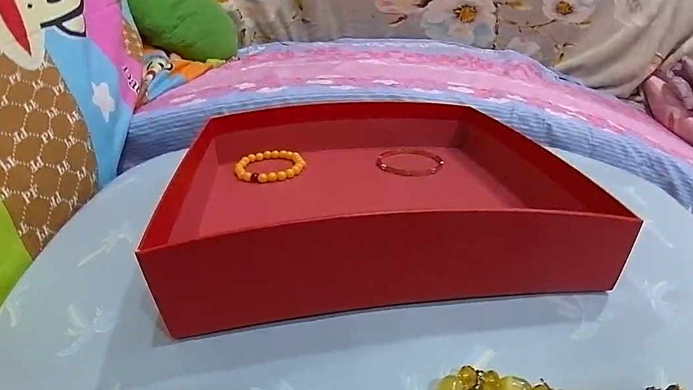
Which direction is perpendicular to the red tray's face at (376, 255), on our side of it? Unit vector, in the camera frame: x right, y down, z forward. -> x=0.17, y=0.44, z=-0.88
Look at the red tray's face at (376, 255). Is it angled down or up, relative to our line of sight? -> down
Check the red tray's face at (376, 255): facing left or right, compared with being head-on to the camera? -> right
